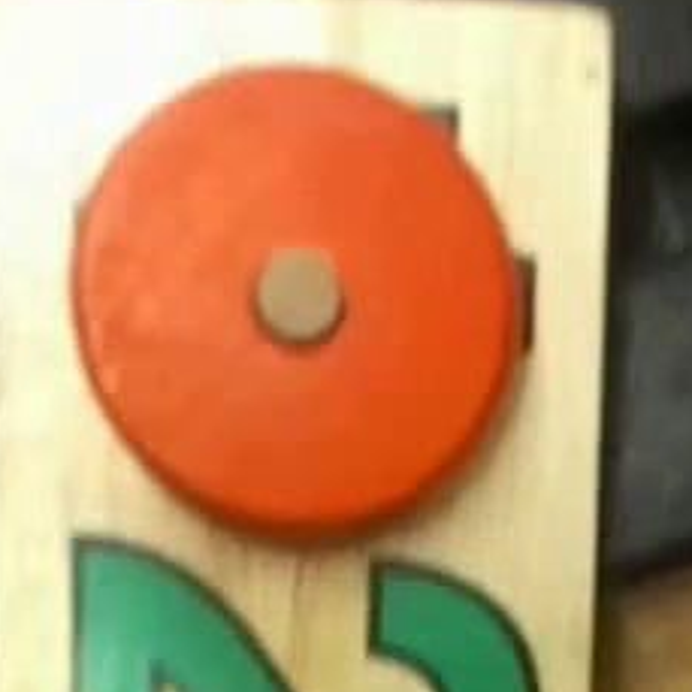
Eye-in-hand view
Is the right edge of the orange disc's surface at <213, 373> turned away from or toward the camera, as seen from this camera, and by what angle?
4° toward.
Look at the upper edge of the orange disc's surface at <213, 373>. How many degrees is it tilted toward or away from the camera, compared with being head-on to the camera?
7° away.
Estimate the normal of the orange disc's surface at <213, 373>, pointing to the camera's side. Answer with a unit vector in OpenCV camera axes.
x=-0.01, y=-0.13, z=-0.99
